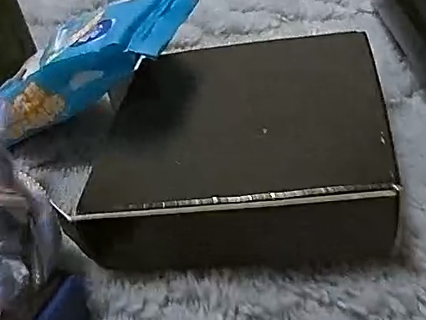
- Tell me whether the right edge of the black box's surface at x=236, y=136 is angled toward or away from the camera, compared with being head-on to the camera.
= Toward
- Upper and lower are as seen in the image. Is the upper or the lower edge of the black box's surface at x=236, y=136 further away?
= Upper
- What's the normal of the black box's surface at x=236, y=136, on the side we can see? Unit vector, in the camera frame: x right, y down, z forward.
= (-0.22, -0.72, -0.66)
